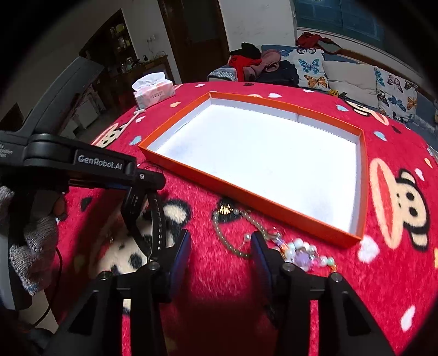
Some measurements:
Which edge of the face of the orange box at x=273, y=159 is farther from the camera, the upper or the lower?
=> upper
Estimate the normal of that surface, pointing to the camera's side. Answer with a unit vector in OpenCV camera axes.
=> x=-0.17, y=-0.64, z=-0.75
